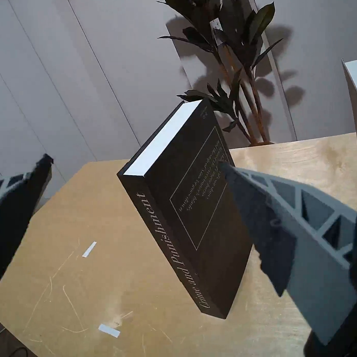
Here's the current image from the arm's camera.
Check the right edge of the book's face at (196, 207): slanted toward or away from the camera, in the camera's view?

away

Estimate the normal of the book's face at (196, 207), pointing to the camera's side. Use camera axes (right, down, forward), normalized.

x=0.82, y=0.03, z=-0.58

